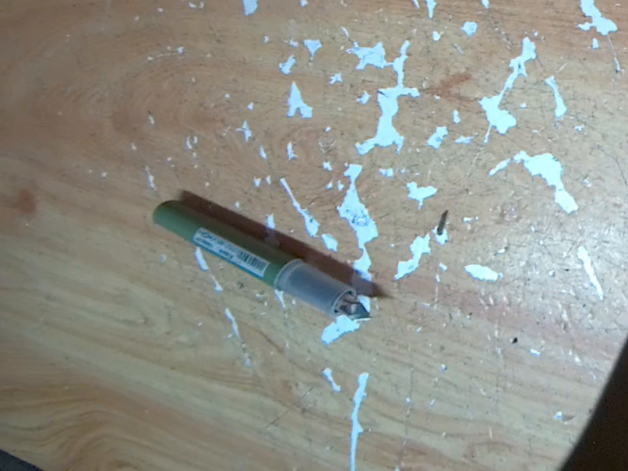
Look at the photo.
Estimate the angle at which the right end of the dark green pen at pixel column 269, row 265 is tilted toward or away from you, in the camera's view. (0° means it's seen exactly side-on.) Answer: 42° toward me.
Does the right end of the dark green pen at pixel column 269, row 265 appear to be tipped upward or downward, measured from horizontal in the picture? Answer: Downward.
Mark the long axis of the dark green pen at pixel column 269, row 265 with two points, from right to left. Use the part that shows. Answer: column 369, row 316 and column 156, row 207
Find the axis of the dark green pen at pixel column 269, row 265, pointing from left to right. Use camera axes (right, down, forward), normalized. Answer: x=0.65, y=0.41, z=-0.64
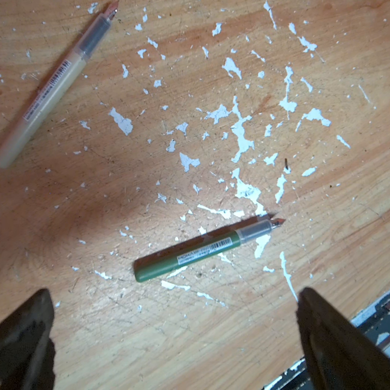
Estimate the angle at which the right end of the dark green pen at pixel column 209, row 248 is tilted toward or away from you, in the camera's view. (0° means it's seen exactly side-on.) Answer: 19° away from me.
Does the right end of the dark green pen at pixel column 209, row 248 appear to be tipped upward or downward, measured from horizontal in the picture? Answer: Upward.
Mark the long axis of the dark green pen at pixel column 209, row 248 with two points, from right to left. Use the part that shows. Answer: column 283, row 219 and column 135, row 276
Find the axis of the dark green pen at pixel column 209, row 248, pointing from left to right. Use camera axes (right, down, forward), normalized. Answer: x=0.91, y=-0.27, z=0.32
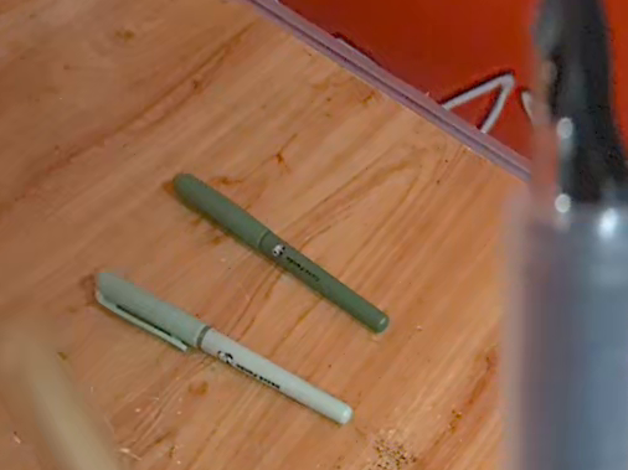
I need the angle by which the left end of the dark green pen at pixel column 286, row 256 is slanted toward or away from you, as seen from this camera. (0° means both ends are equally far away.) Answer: 23° away from me.
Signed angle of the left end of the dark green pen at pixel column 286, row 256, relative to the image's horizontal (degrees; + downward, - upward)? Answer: -35
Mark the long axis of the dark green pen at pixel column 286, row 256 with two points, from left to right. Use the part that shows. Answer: column 175, row 178 and column 387, row 327
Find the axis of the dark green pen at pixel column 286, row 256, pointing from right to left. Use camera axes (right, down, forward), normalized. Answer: x=-0.79, y=-0.50, z=0.37
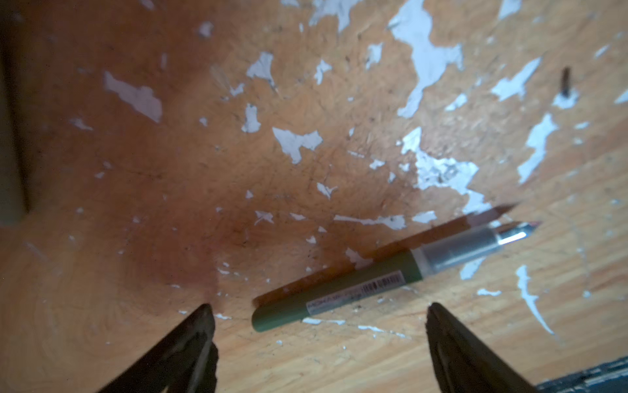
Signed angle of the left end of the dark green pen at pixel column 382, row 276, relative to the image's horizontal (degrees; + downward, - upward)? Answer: 20
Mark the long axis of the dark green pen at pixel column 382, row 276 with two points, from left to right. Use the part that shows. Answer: column 252, row 322 and column 537, row 220
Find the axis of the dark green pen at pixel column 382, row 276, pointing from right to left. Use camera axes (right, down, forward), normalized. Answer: x=-0.90, y=0.38, z=0.22
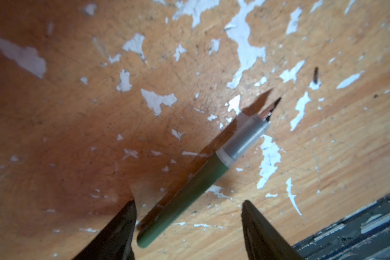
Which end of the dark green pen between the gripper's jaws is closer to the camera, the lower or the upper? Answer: The upper end.
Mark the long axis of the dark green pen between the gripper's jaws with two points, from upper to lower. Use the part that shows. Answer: column 282, row 99 and column 138, row 244
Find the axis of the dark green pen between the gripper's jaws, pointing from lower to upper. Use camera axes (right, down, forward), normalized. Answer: x=0.69, y=-0.71, z=-0.16
